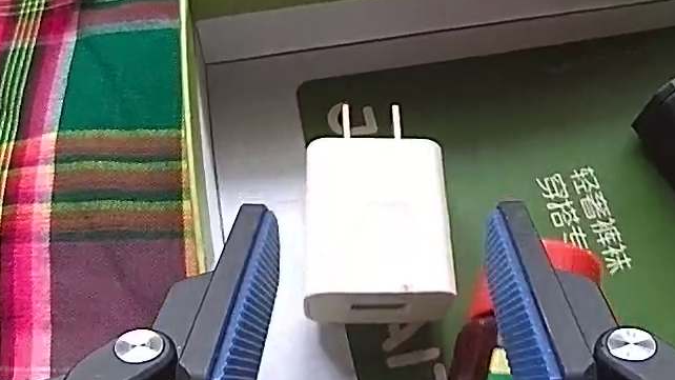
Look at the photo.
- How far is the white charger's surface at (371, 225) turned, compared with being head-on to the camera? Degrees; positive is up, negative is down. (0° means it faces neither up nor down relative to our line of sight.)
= 27
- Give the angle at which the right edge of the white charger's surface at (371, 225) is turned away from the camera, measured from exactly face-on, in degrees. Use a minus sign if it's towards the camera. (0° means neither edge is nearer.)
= 5
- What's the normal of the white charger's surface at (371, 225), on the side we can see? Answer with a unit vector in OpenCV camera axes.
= [0.03, -0.49, -0.87]
